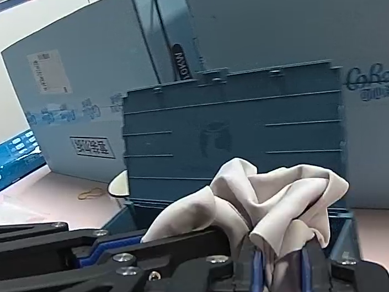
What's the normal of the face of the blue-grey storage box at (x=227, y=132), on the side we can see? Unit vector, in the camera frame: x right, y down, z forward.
[-0.62, 0.05, -0.78]
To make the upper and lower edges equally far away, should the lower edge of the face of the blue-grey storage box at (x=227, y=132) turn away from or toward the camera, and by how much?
turn it toward the camera by 2 degrees
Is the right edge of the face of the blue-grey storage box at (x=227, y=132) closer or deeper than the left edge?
closer
